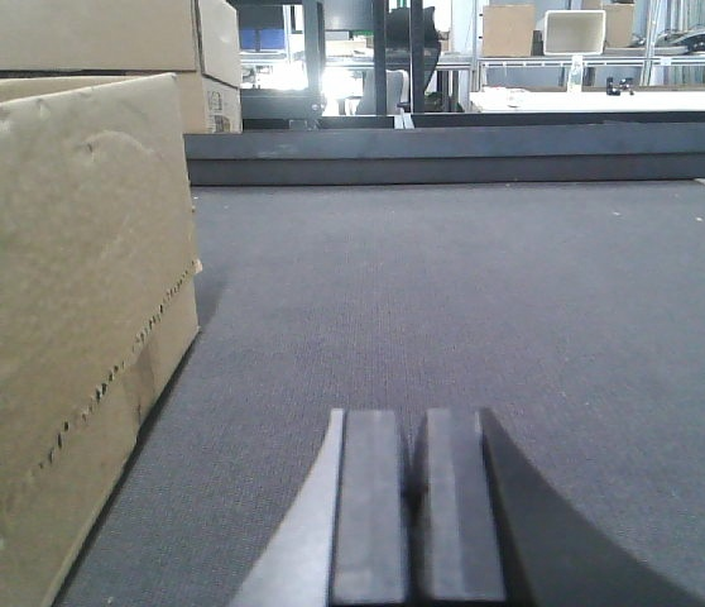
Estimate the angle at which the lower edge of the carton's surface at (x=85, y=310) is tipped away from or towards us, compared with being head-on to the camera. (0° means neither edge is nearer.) away from us by 1°
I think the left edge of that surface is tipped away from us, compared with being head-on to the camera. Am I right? no
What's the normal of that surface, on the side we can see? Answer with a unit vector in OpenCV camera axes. x=1.00, y=0.00, z=-0.02
